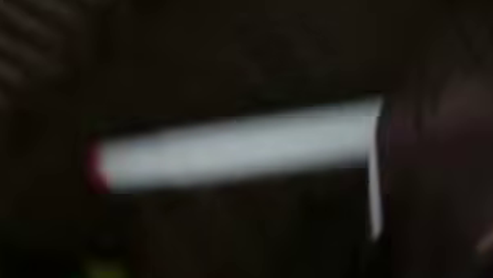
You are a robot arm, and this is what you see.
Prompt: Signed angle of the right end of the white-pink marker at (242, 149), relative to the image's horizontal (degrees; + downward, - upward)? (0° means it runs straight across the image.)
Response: -7

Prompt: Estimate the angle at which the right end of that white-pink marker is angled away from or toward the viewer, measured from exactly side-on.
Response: Toward the viewer by 19 degrees.

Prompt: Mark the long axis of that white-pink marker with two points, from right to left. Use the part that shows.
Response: (382, 131) and (95, 169)

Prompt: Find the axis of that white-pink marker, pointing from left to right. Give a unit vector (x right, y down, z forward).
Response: x=0.94, y=-0.11, z=-0.32

